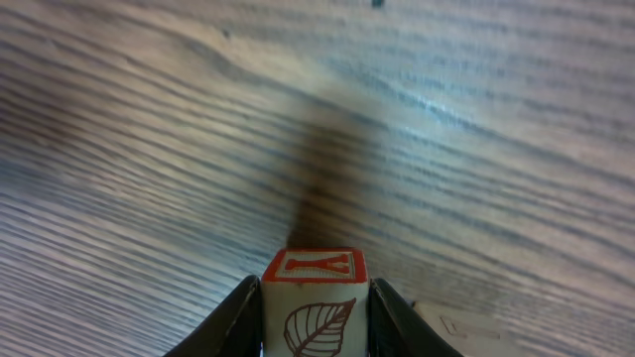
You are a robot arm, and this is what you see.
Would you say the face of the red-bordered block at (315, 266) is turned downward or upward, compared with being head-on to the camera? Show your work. Normal (right, down, forward): x=0.01, y=-0.99, z=-0.13
Result: Upward.
